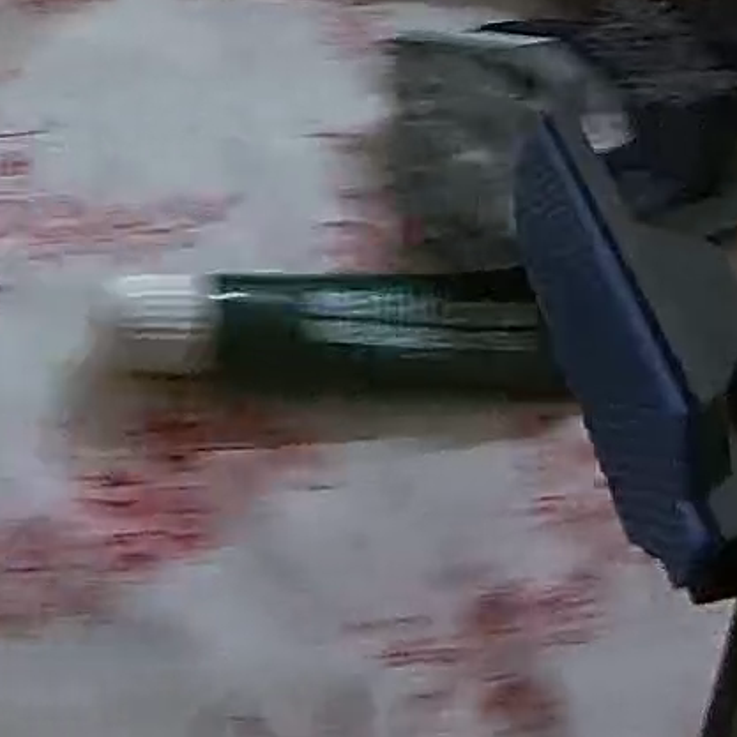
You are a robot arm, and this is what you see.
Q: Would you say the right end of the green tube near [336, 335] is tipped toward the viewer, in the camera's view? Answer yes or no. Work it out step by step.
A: Ends: right [568, 335]; left [104, 321]
Axis, left to right (right, down, forward): [0.94, 0.02, 0.34]
Result: No.
